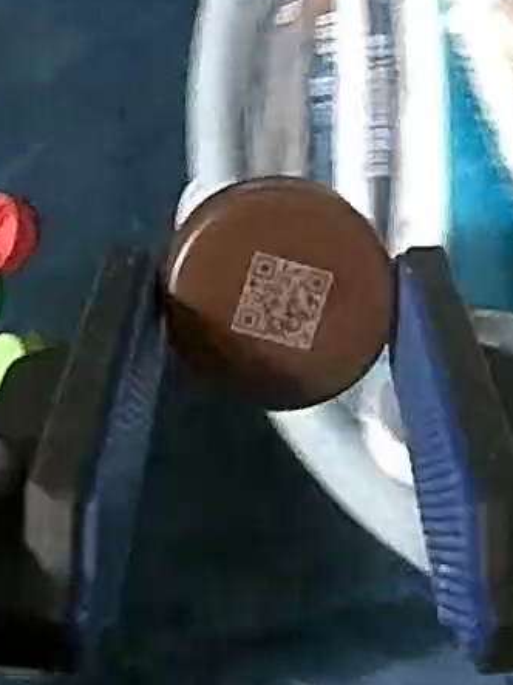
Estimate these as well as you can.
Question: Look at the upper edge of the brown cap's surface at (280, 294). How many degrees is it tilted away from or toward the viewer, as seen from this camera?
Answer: Toward by 8 deg

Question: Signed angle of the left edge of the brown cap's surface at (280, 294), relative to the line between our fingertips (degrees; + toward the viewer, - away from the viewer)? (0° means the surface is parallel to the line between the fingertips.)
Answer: 3

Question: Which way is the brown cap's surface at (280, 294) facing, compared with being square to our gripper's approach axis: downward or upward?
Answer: Up

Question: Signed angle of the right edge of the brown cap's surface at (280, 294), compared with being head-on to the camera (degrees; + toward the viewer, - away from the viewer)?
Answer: -4

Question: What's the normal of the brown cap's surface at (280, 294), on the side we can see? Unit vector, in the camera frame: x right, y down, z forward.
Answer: x=0.05, y=0.18, z=-0.98

